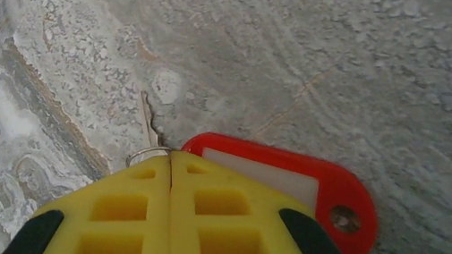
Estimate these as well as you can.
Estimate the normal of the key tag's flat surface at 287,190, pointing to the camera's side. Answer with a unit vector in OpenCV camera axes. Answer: x=-0.40, y=0.08, z=-0.91
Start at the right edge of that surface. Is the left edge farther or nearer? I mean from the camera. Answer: farther
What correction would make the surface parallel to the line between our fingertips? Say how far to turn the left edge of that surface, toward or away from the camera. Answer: turn it 32 degrees toward the camera
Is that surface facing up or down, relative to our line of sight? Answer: down
